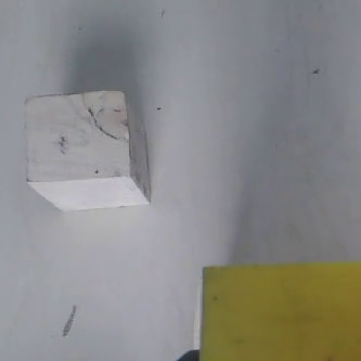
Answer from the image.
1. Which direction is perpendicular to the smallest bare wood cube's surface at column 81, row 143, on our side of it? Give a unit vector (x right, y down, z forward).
x=-0.15, y=-0.35, z=-0.93
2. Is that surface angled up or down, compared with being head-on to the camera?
up
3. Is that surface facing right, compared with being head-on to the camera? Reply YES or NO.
NO
